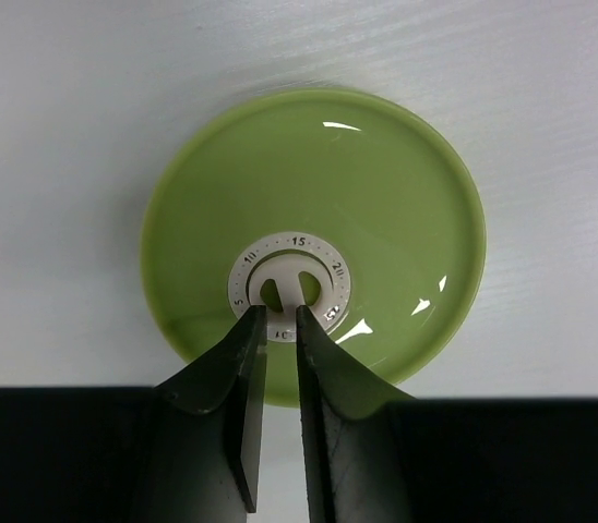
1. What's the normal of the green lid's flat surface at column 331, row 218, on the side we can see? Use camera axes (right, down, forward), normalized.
x=0.07, y=0.35, z=-0.93
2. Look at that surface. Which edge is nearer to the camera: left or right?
left
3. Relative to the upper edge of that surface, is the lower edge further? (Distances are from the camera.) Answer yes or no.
yes
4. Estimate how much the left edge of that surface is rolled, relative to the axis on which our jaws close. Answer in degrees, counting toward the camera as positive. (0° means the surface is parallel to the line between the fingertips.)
2
